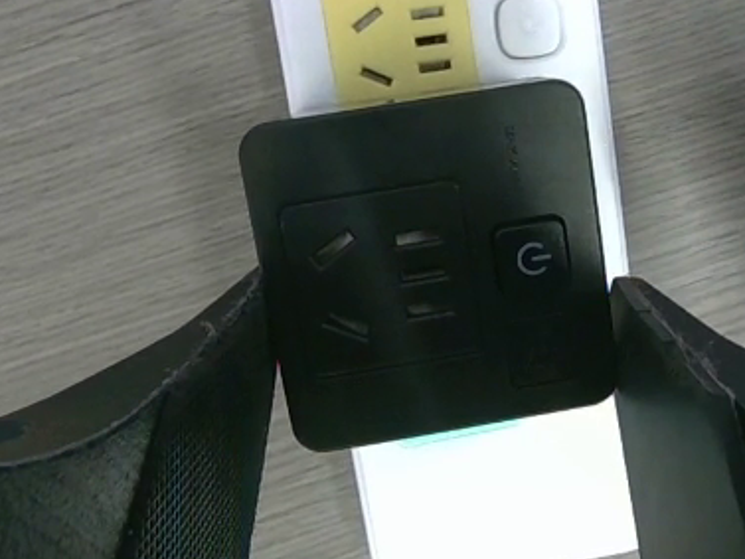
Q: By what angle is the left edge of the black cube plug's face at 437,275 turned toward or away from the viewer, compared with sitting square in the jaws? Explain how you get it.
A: Normal (right, down, forward): x=-0.05, y=0.20, z=-0.98
Line between the fingertips: x=0.99, y=0.01, z=-0.11
Result: Toward the viewer by 3°
